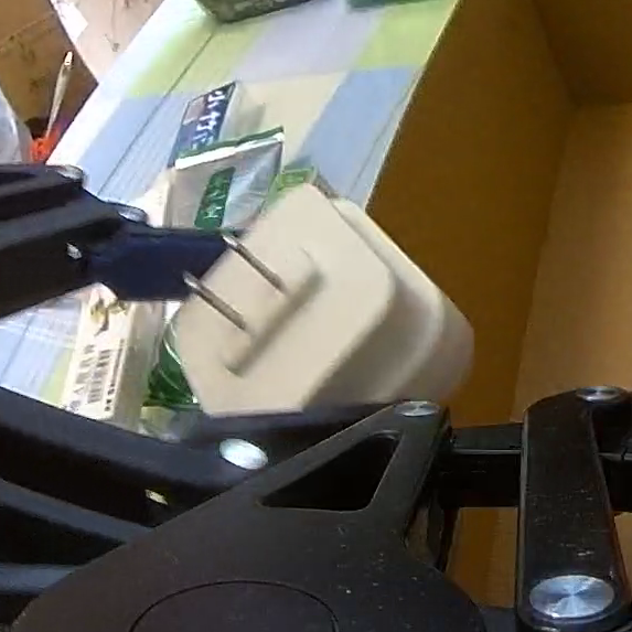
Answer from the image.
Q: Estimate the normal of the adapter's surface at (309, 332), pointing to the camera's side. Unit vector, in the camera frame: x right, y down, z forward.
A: (-0.56, -0.51, -0.65)
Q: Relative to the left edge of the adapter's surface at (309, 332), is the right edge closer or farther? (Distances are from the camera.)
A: Closer.
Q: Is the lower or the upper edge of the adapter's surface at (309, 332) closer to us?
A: The lower edge.
